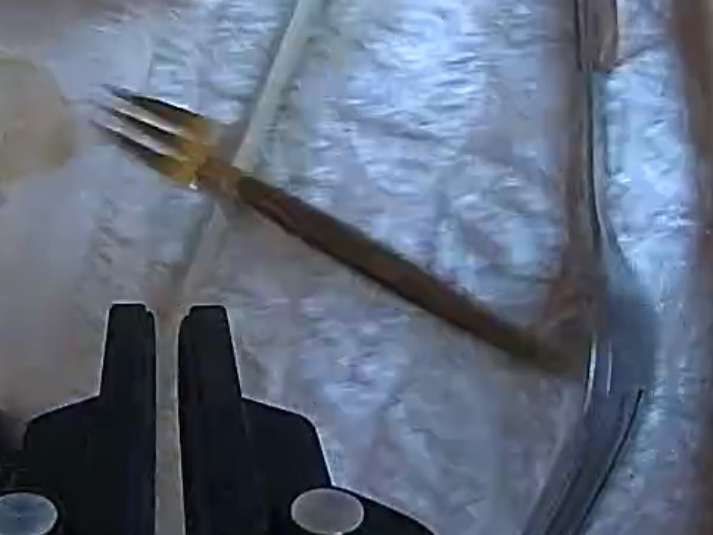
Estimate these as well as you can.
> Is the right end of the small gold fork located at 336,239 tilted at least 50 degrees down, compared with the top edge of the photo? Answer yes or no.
no
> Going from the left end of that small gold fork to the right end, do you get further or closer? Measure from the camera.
closer
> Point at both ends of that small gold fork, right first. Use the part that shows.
569,374 and 101,103
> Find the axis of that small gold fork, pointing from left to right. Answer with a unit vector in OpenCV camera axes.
x=0.72, y=0.43, z=-0.55
